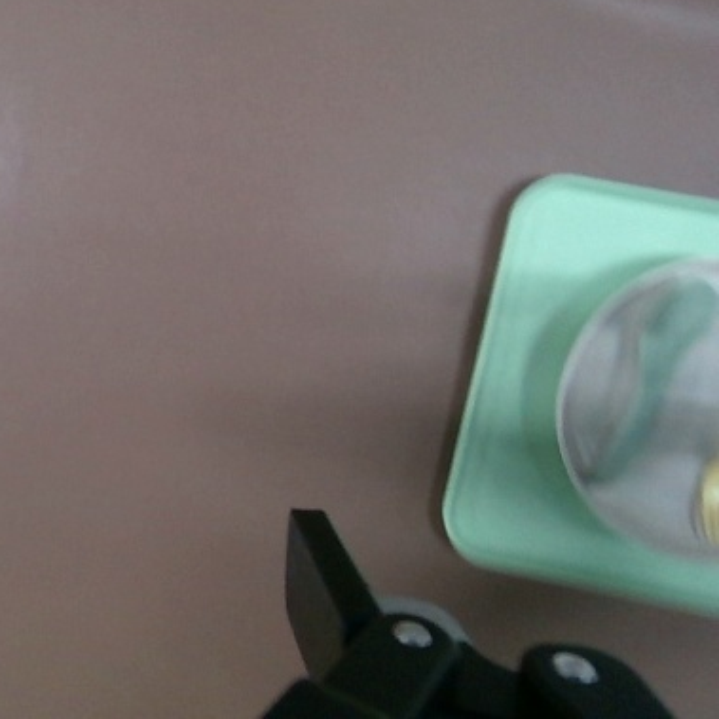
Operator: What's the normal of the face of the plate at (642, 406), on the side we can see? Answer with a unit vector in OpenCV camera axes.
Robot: (0.16, 0.16, -0.97)
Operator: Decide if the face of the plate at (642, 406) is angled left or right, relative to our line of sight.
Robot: right
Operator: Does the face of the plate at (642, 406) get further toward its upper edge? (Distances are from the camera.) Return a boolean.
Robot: false
